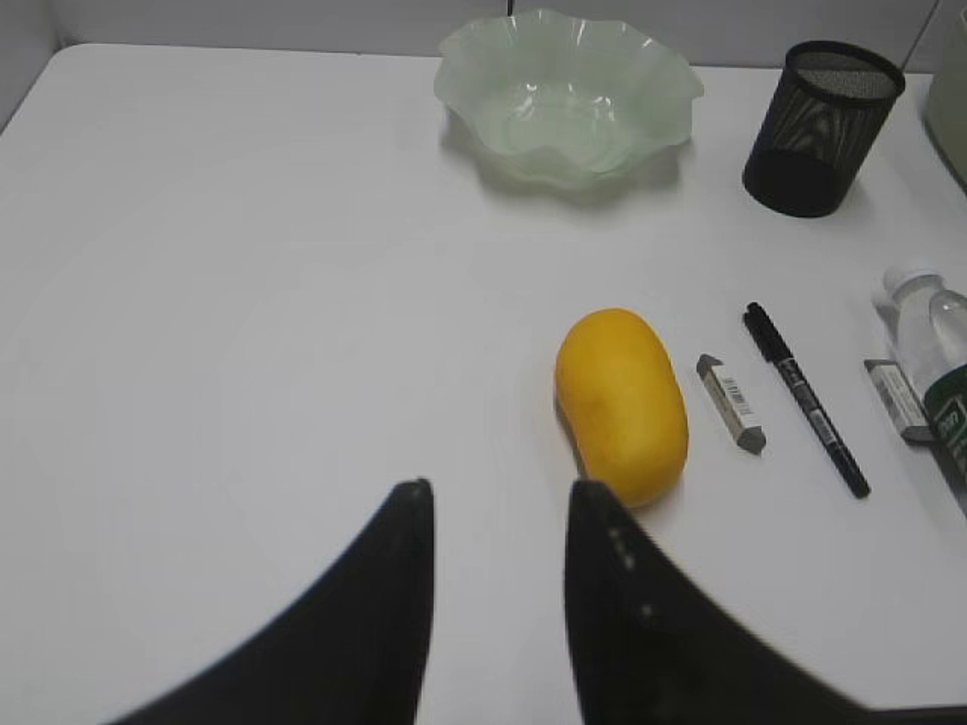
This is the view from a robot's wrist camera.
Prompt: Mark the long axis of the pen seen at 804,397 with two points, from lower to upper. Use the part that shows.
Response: 865,496 and 747,305

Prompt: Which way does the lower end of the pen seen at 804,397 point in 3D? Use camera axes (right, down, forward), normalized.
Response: x=0.22, y=0.77, z=-0.59

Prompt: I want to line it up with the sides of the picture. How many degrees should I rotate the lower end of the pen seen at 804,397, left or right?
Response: turn it 32° left

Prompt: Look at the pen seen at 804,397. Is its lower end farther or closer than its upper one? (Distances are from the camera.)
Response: closer

